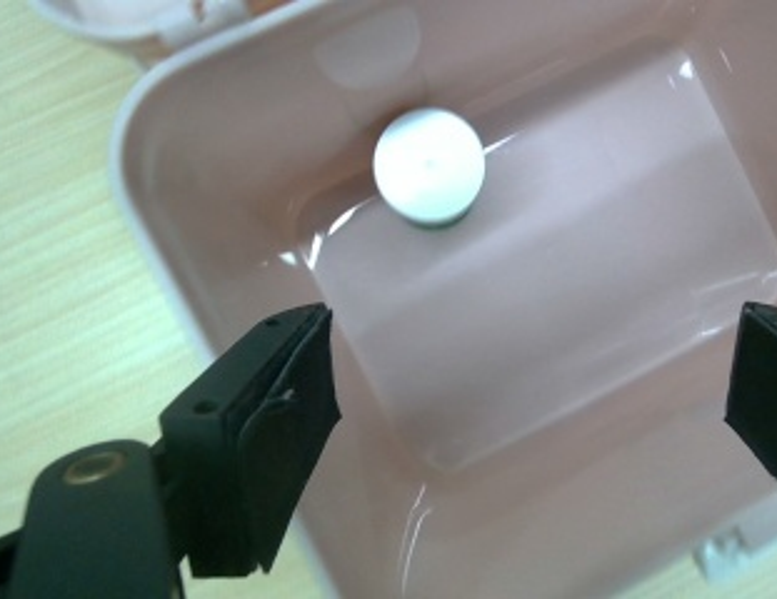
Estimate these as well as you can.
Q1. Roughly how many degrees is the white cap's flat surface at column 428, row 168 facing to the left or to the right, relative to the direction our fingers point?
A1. right by 4 deg

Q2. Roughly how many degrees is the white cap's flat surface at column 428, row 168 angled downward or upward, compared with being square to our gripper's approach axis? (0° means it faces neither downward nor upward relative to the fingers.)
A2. up by 19 deg

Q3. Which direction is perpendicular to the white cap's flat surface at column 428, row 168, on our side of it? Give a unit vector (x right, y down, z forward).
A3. (-0.09, -0.03, -1.00)

